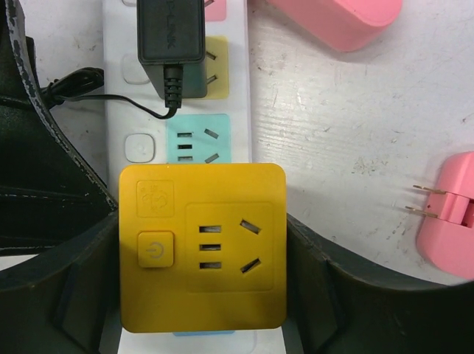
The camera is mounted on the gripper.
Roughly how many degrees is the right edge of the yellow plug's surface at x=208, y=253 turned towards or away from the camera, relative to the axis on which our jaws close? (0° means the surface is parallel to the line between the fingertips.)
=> away by 2°
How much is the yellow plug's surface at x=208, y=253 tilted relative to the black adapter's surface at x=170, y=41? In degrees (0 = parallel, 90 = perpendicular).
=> 2°
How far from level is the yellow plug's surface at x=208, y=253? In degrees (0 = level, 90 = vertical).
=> 16°
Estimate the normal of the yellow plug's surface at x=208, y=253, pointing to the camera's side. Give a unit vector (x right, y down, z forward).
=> x=0.13, y=-0.06, z=-0.99
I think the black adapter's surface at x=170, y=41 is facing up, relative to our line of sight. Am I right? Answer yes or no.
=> yes
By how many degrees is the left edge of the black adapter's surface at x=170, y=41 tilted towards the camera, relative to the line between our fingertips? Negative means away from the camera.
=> 1
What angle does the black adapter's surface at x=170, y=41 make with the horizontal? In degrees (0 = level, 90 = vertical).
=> 15°
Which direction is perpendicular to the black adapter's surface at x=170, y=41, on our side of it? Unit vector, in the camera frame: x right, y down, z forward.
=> x=0.11, y=-0.08, z=-0.99
